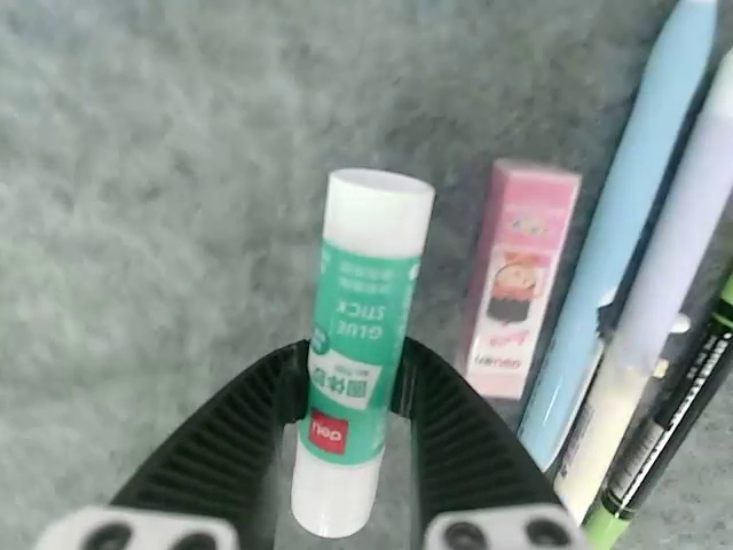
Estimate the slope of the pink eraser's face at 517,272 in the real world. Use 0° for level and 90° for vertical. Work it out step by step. Normal (right, down, forward): x=-0.06, y=0.38, z=-0.92
Up: x=-0.05, y=0.37, z=-0.93
Result: 0 deg
